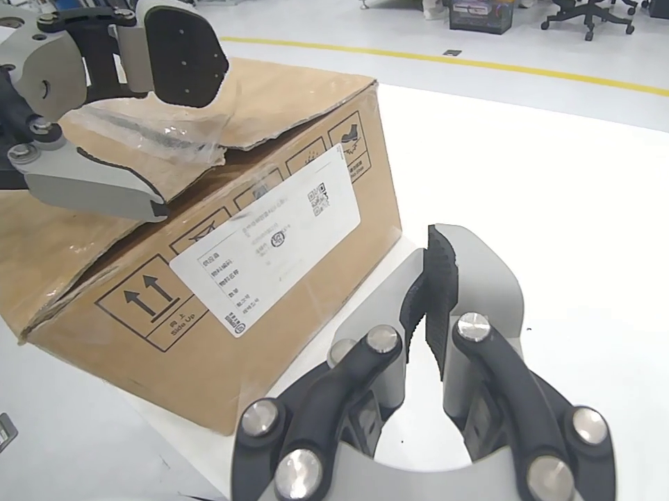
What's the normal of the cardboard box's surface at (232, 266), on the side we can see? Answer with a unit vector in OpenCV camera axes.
x=0.71, y=0.35, z=-0.61
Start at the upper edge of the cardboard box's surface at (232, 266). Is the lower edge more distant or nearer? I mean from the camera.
More distant
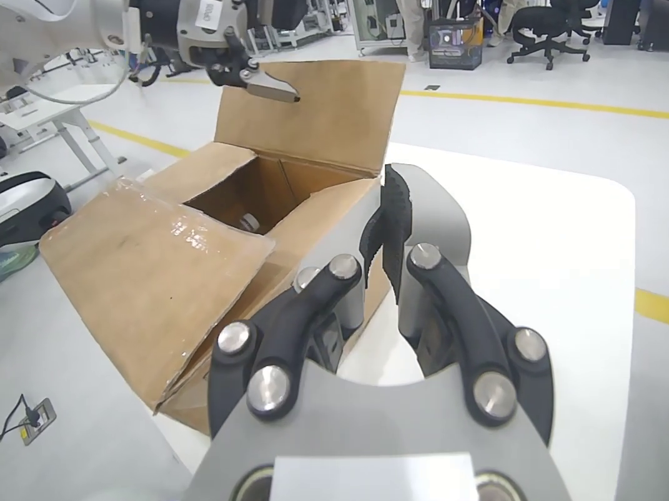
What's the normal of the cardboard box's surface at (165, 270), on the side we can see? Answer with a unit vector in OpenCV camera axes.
x=-0.34, y=-0.57, z=-0.75
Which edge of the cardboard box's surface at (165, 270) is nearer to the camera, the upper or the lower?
The lower edge
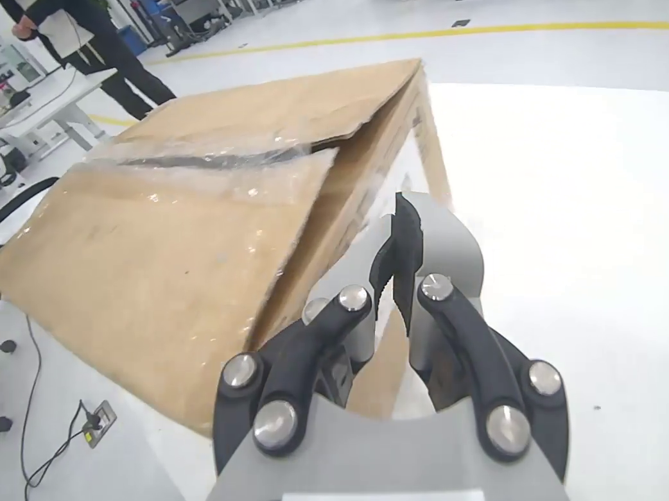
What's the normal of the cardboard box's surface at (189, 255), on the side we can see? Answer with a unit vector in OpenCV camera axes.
x=-0.46, y=-0.49, z=-0.74
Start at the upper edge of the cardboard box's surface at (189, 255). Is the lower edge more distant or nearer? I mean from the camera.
Nearer
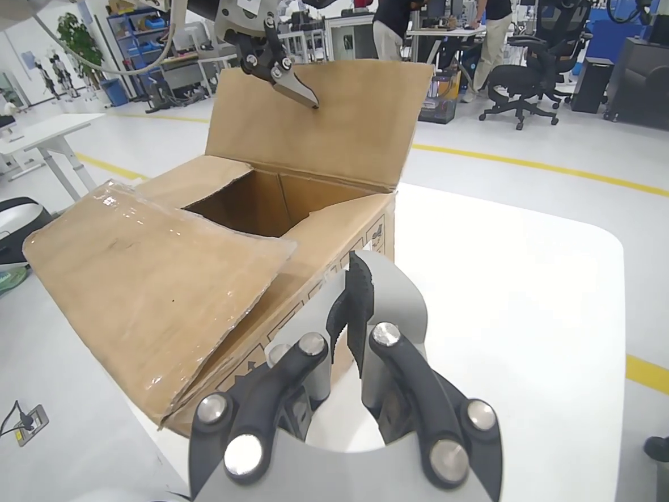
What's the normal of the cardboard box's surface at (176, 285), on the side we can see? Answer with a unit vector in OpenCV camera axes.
x=-0.23, y=-0.66, z=-0.71
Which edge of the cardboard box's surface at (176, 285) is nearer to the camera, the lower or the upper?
The lower edge
